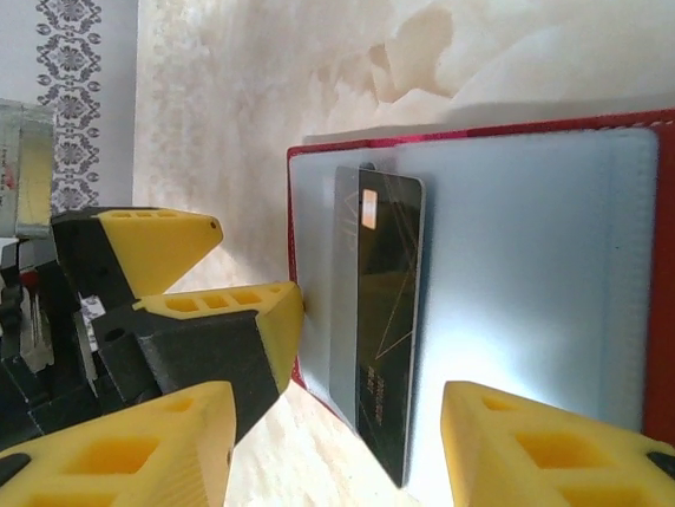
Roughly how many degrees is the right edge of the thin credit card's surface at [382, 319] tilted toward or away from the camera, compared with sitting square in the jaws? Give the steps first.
Normal (right, down, forward): [-0.86, 0.07, -0.51]
Line between the fingertips: [1.00, 0.00, 0.01]
Result: toward by 60 degrees
